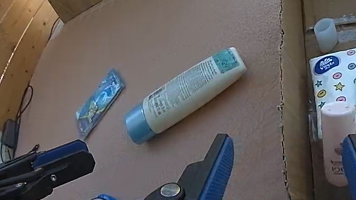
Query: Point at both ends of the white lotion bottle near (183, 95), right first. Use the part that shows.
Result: (240, 56) and (128, 134)
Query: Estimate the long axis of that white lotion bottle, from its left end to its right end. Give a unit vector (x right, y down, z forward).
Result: [0.79, -0.54, -0.28]
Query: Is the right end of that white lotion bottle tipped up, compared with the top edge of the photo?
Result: yes
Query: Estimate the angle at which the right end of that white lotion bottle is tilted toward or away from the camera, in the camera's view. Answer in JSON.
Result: {"direction": "toward", "degrees": 16}
